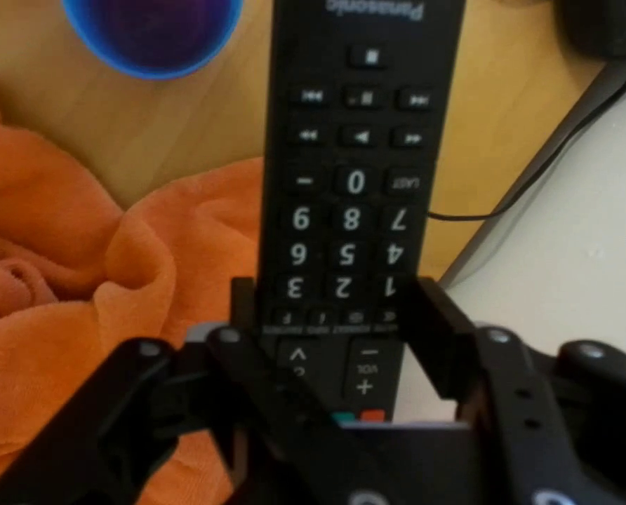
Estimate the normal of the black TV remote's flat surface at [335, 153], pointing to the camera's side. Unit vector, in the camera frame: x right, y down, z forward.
(0.25, 0.28, -0.93)
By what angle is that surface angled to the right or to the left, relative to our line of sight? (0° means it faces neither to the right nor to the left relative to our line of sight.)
17° right
